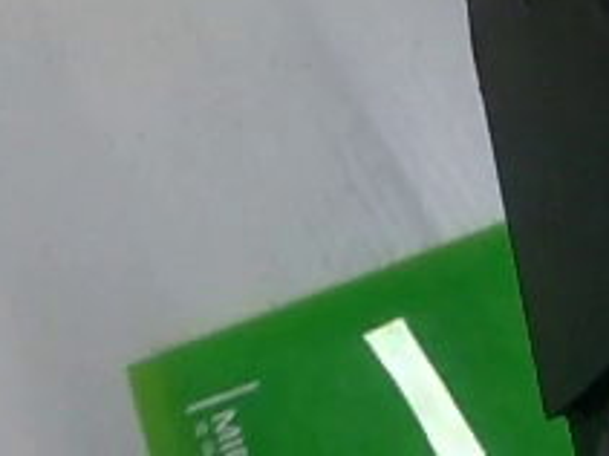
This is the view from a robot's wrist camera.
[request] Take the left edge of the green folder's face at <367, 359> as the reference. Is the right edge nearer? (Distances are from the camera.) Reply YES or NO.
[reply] YES
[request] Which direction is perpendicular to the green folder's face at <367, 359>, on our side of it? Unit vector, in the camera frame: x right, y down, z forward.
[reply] (-0.36, 0.07, -0.93)
